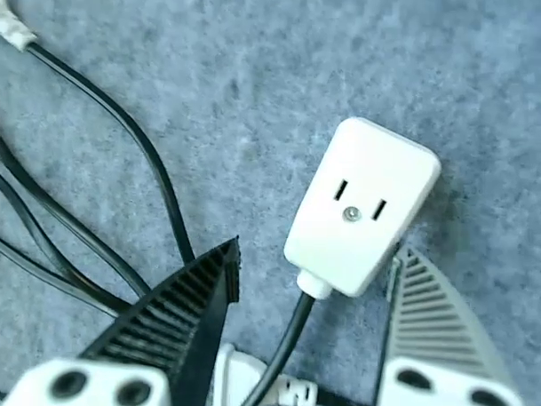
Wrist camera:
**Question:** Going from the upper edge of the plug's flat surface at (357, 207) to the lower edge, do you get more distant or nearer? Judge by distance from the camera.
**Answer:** More distant

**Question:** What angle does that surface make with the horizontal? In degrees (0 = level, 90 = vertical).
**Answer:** 2 degrees

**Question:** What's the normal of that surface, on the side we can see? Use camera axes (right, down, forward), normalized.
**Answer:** (-0.33, 0.18, -0.93)

